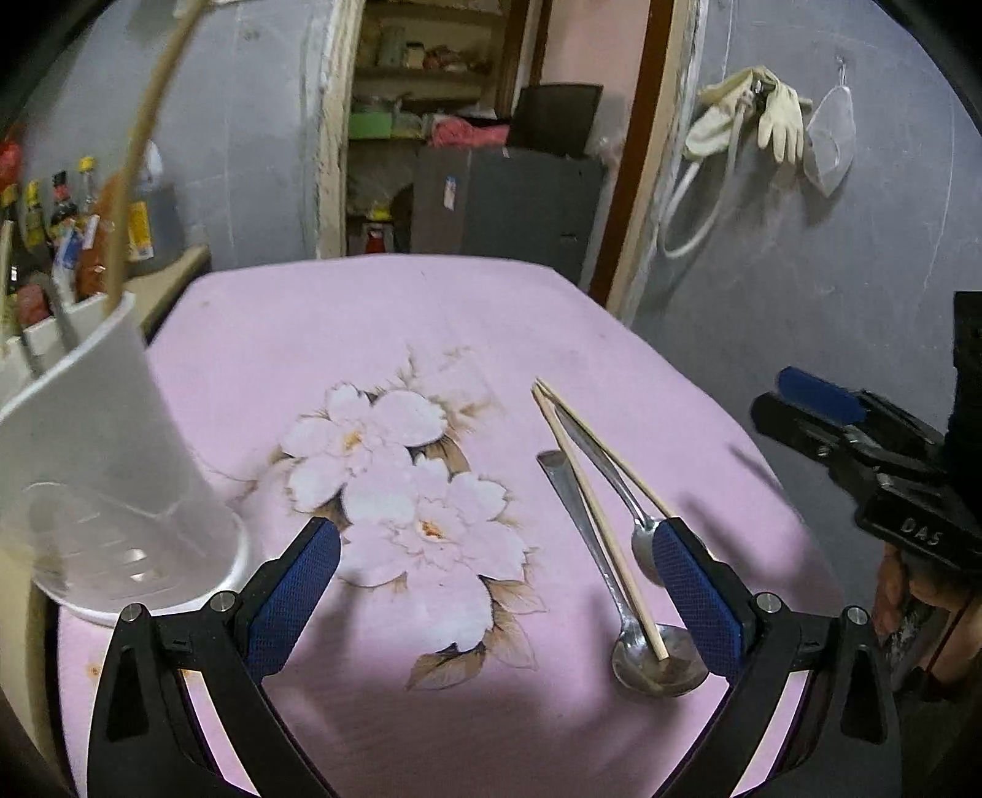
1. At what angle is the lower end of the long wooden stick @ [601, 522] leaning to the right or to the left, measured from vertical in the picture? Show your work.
Ends: lower [661, 660]; upper [535, 384]
Result: to the right by 25°
